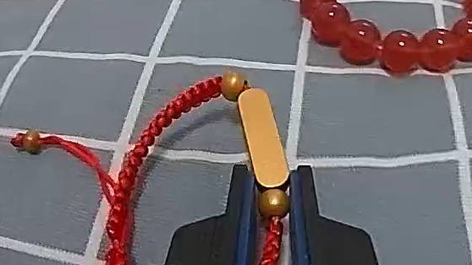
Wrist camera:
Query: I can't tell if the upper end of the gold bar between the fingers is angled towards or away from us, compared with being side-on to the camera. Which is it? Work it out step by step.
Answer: Ends: upper (249, 88); lower (276, 189)
Axis, lower to upper (right, down, forward): x=-0.14, y=-0.67, z=0.73
Result: Away.
